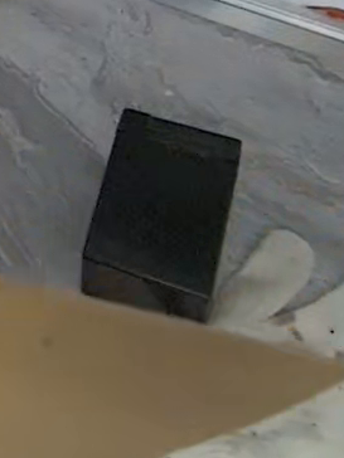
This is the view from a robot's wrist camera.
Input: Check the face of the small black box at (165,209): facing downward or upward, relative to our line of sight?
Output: Upward.
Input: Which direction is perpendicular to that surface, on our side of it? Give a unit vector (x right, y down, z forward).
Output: [0.11, -0.48, -0.87]
